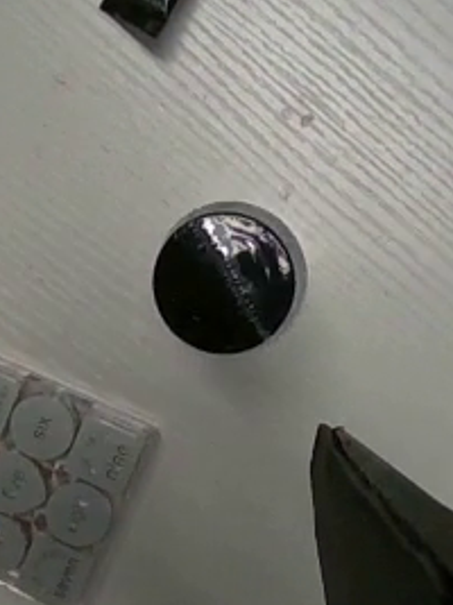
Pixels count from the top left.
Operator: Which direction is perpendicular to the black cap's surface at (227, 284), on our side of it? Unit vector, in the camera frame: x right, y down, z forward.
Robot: (-0.07, 0.04, -1.00)
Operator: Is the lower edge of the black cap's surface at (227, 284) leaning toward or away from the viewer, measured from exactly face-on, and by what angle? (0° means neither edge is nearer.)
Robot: 1° away
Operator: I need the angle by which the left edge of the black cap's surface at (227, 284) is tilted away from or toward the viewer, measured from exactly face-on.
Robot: 4° away
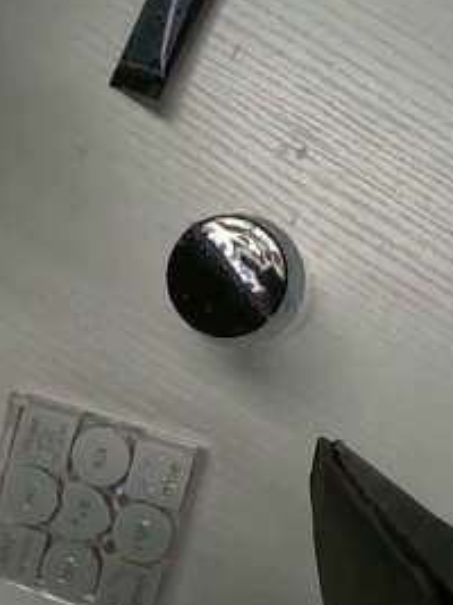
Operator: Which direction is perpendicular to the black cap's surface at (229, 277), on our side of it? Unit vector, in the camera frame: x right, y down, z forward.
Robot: (-0.13, -0.06, -0.99)
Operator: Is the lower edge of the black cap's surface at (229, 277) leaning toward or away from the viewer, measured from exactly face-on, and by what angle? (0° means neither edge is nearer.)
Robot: 5° toward
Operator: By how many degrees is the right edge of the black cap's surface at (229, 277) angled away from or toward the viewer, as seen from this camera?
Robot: 7° toward
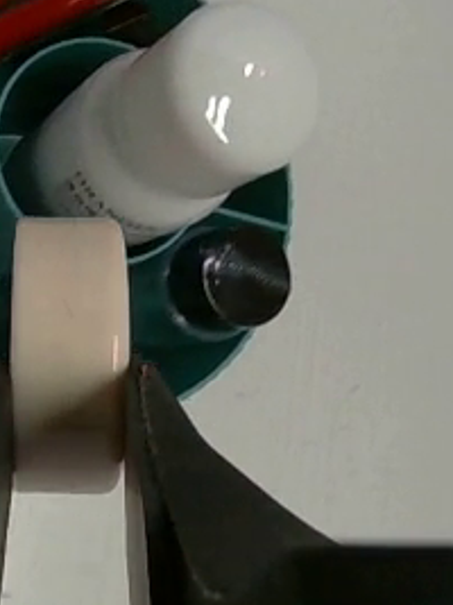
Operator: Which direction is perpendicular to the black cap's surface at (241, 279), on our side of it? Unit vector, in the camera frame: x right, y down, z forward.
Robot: (0.45, -0.07, -0.89)
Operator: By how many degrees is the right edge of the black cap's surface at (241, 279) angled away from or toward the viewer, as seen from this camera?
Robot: 27° away
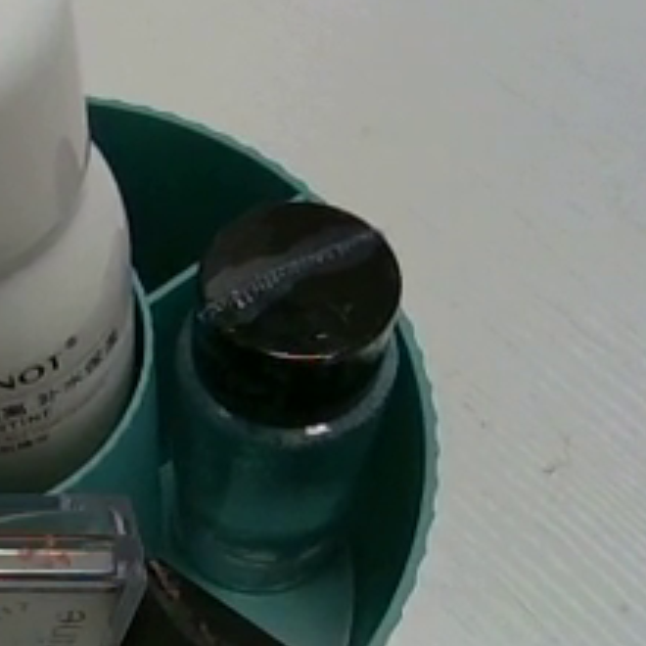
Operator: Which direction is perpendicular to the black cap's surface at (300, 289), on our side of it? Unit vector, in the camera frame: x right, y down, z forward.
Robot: (0.10, -0.48, -0.87)
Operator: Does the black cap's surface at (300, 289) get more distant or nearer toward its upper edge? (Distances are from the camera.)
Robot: More distant
